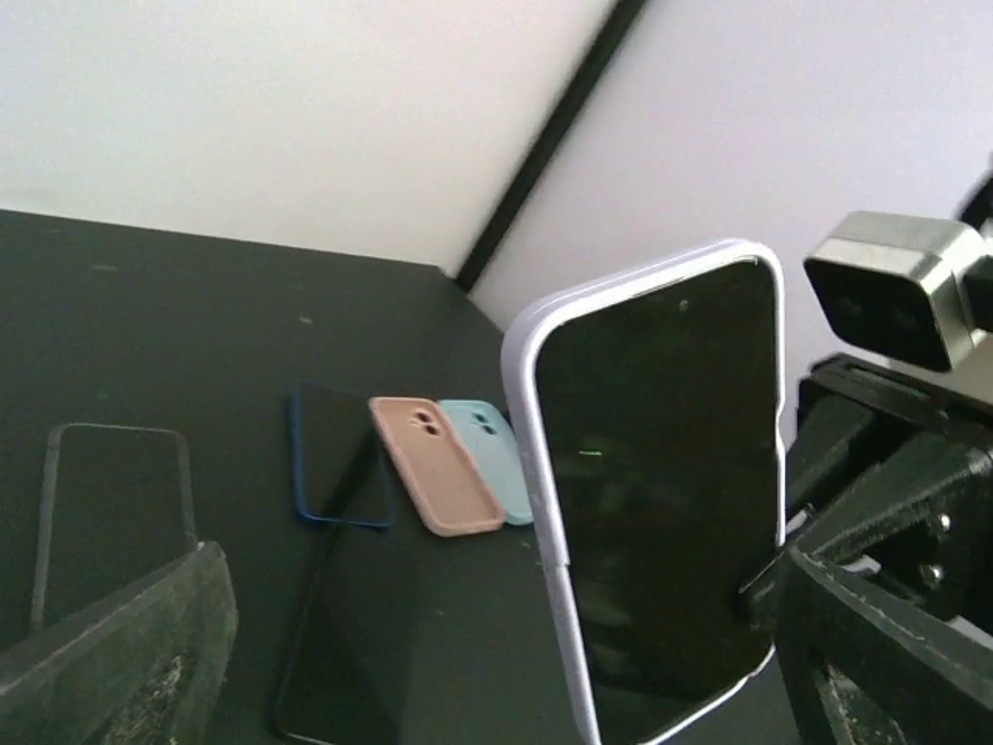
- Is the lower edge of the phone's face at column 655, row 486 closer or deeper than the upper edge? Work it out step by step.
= Normal (right, down, forward): [0.41, 0.25, -0.88]
Result: deeper
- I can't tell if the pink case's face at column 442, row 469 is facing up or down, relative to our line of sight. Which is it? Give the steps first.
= Normal (right, down, forward): [0.50, -0.75, -0.44]
Result: up
